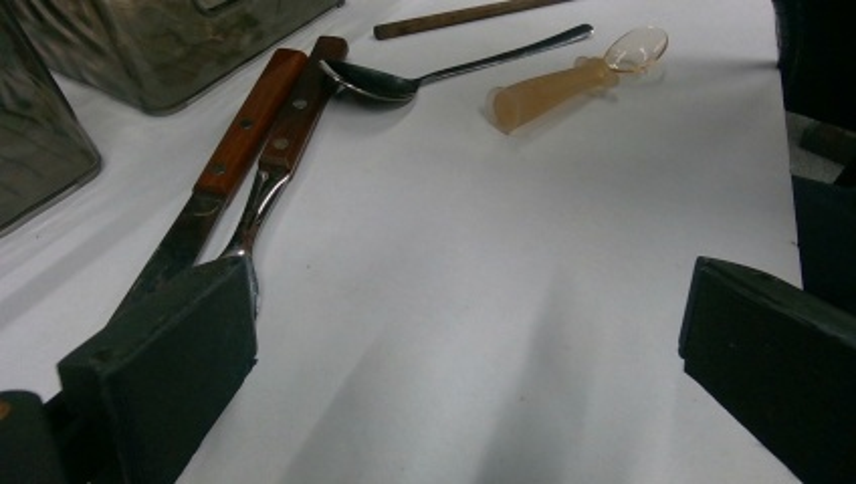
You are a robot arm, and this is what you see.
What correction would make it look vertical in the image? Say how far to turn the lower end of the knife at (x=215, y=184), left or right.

Turn it right by 31 deg

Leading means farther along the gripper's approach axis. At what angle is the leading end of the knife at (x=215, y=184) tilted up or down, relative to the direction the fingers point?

Up by 38 deg

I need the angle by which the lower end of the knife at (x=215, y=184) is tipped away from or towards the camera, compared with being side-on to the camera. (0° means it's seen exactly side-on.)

Towards the camera by 35 deg

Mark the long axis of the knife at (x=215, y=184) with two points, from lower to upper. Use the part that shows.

(x=127, y=330) and (x=297, y=48)

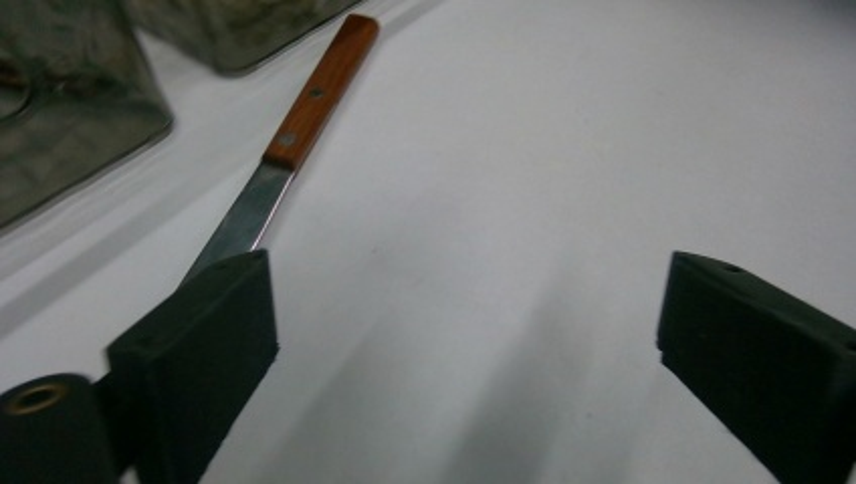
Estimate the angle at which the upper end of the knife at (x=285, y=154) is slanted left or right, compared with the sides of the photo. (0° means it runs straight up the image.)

Right by 31 deg

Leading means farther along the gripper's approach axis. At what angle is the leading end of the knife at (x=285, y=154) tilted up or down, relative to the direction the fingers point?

Up by 42 deg

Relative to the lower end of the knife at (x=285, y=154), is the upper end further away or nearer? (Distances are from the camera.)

Further away

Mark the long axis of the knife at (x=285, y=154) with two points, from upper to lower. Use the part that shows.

(x=369, y=17) and (x=201, y=292)

